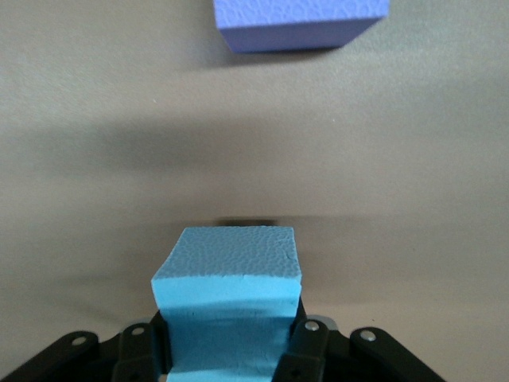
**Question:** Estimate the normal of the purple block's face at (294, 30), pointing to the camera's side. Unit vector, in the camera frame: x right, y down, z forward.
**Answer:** (0.05, 0.96, 0.27)

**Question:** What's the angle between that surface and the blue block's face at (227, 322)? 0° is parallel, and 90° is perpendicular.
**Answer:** 90°

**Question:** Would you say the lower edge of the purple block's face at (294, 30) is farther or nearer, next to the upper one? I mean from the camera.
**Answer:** Farther

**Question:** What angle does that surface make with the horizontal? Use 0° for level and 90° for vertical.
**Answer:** 90°

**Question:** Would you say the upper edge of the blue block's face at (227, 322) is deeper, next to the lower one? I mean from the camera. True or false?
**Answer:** False

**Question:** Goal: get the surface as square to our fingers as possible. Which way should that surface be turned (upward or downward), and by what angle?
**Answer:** Turn it upward by 10°

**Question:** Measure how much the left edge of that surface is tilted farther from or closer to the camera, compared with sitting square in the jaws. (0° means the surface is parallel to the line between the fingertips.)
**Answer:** 0°

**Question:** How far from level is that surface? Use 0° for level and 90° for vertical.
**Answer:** 3°

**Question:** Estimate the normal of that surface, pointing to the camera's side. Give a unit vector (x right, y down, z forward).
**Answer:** (0.00, 0.27, -0.96)

